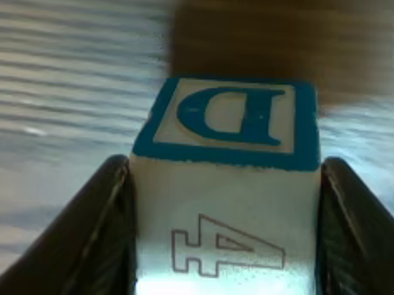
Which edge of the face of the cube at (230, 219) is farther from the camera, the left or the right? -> the left edge
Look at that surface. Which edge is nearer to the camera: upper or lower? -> the upper edge
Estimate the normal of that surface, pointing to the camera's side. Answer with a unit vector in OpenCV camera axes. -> (-0.17, 0.42, -0.89)
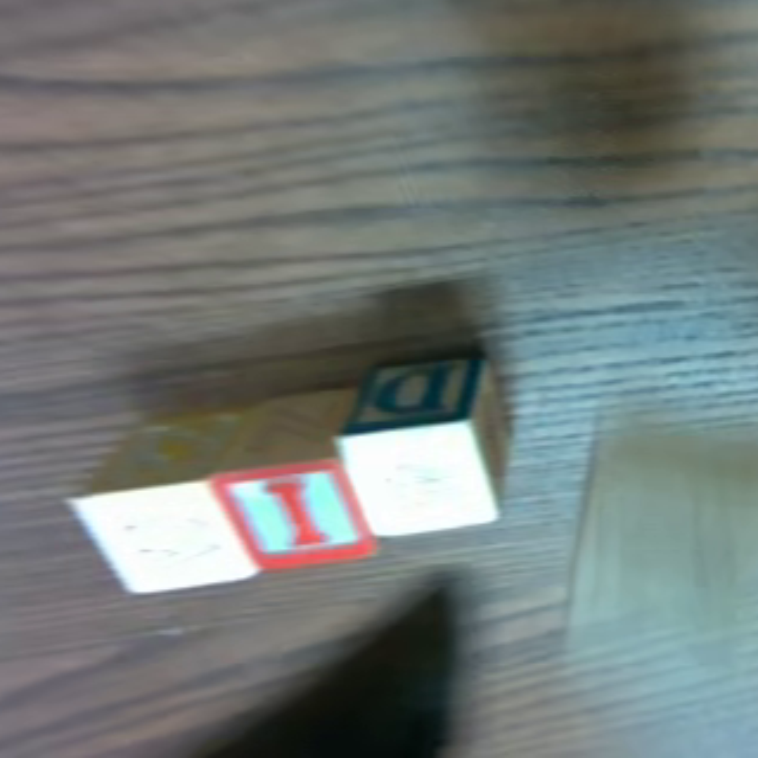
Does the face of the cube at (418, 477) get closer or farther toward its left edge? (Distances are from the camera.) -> farther
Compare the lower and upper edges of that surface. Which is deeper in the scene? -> the lower edge
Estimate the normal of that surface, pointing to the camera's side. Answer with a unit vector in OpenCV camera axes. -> (-0.23, 0.53, -0.82)
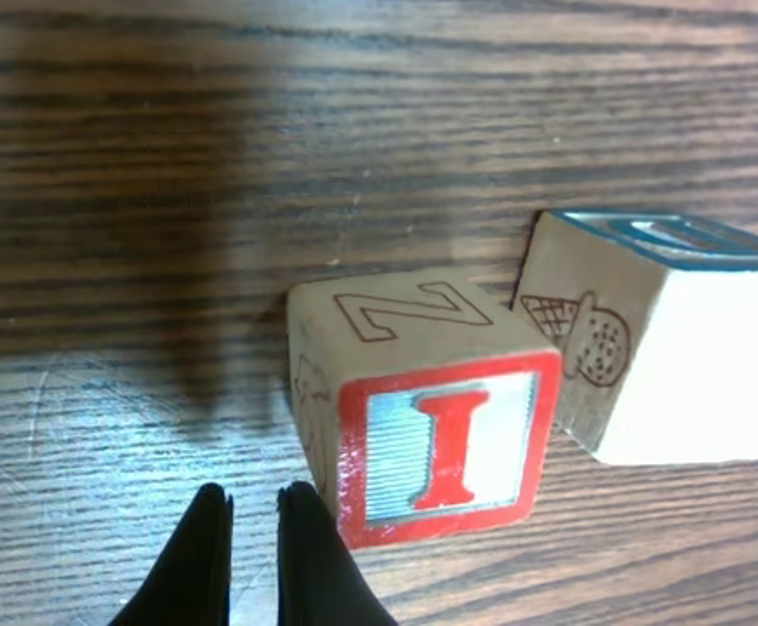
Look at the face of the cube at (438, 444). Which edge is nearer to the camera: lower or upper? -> the upper edge
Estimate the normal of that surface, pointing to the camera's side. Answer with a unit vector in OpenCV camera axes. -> (0.30, 0.37, -0.88)
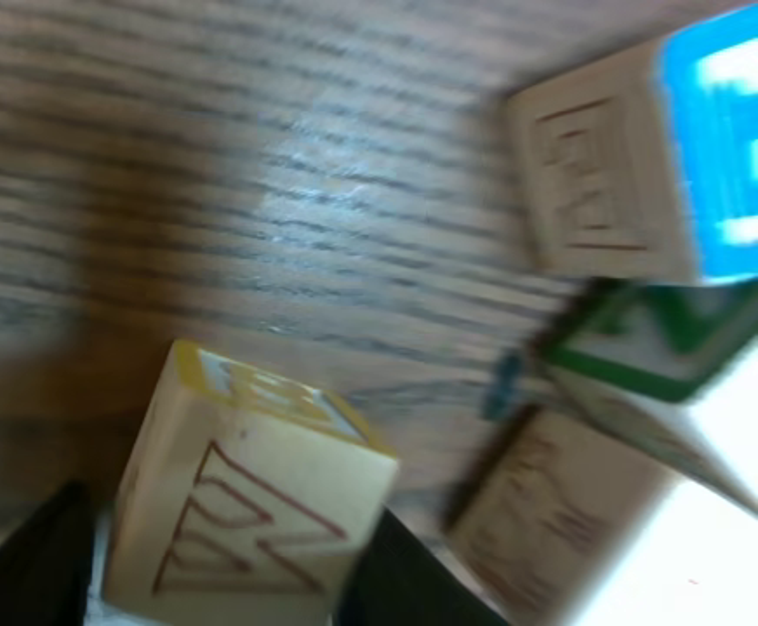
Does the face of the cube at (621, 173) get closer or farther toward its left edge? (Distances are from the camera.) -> farther
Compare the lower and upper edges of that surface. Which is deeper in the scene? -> the lower edge
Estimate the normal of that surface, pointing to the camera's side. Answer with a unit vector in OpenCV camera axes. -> (-0.91, 0.32, -0.28)
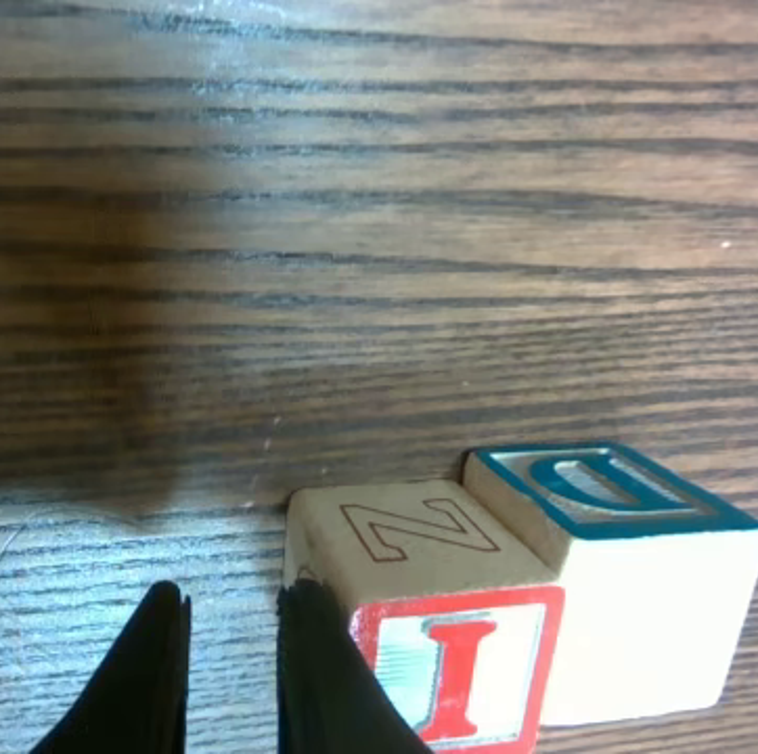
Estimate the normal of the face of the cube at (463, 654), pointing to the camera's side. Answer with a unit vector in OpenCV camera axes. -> (0.38, 0.27, -0.89)
